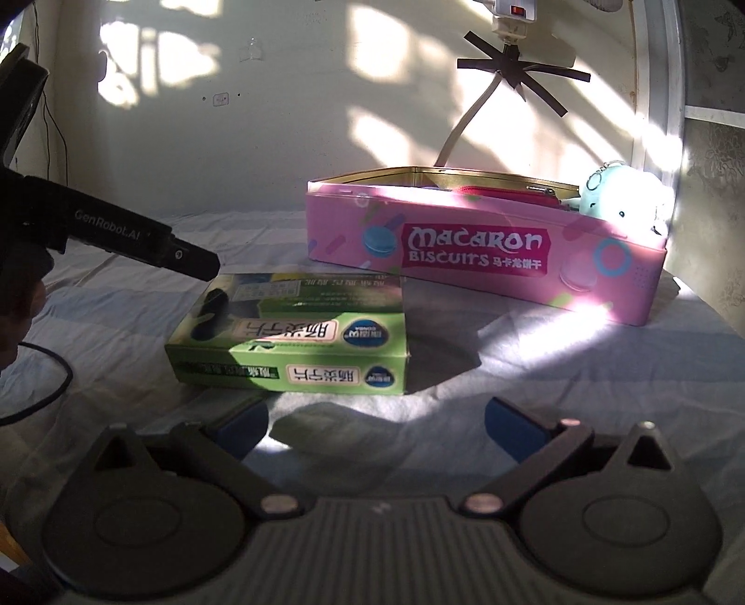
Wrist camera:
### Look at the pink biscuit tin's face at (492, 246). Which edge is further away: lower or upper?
Lower

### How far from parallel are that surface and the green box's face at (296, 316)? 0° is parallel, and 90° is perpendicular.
84°

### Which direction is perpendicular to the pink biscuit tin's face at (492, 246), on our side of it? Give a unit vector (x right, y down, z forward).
[-0.44, 0.42, -0.80]

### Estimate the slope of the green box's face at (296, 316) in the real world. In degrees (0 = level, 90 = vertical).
4°

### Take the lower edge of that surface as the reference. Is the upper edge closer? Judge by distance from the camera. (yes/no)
No

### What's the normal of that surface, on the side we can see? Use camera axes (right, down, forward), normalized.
[-0.02, -0.83, -0.56]

